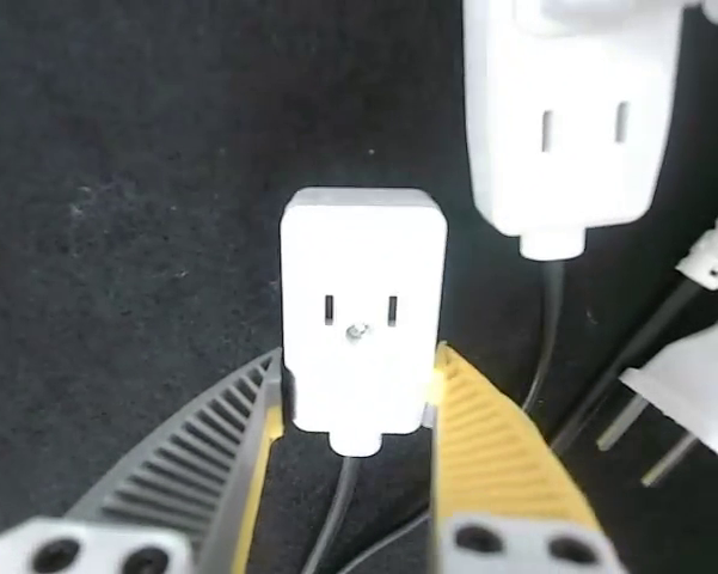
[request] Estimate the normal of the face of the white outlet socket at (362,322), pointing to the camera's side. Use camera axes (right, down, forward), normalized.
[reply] [0.04, 0.43, -0.90]
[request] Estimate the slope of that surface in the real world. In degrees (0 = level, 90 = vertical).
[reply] 1 degree
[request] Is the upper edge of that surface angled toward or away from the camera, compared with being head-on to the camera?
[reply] Toward the camera
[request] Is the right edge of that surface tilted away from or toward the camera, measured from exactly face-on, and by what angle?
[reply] Away from the camera by 3 degrees
